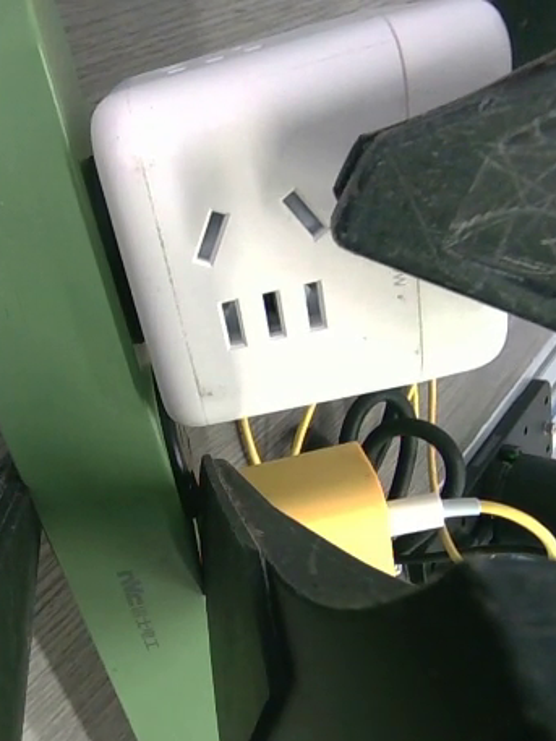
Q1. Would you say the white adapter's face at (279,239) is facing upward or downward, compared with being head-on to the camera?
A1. down

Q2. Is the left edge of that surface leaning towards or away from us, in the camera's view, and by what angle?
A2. towards by 8 degrees

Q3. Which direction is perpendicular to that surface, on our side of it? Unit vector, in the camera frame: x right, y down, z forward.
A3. [0.14, 0.43, -0.89]

